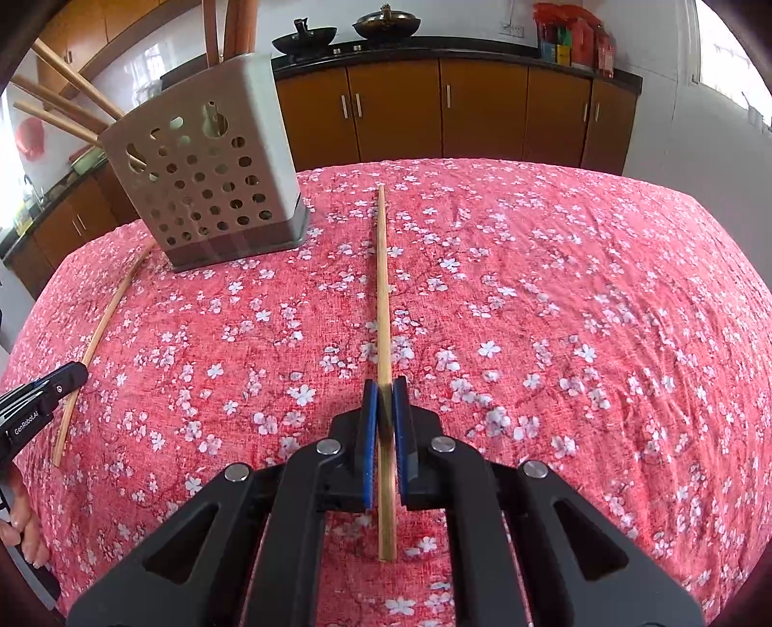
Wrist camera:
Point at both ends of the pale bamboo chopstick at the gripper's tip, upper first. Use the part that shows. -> (380,184) and (389,561)
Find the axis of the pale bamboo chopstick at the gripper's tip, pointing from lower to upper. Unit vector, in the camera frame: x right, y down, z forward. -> x=-0.02, y=-0.77, z=0.64
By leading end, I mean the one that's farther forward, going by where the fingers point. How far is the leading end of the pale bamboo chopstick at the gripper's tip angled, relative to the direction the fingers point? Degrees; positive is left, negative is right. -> 2
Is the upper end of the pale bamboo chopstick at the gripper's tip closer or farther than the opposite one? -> farther
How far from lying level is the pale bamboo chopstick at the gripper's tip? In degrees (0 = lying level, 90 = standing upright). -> 0°
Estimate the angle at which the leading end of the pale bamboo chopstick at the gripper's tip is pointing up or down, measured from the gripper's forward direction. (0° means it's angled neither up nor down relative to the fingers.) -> 35° up
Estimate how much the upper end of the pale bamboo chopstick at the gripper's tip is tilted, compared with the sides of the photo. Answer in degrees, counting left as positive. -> 1
